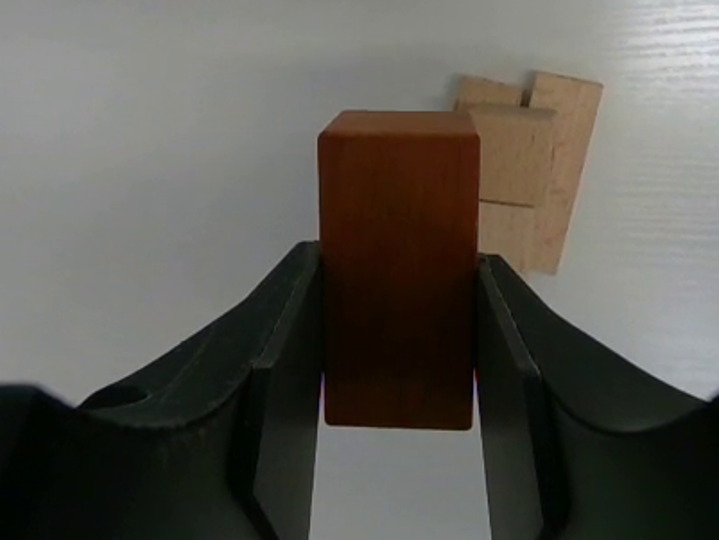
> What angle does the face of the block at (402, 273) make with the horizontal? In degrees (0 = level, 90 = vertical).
10°
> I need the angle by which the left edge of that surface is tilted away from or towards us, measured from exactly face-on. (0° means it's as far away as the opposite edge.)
5° away
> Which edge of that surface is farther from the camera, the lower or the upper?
Lower
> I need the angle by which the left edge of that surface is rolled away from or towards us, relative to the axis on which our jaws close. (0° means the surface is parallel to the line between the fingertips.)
4° away
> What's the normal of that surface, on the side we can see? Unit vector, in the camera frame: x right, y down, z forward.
x=-0.13, y=0.34, z=-0.93
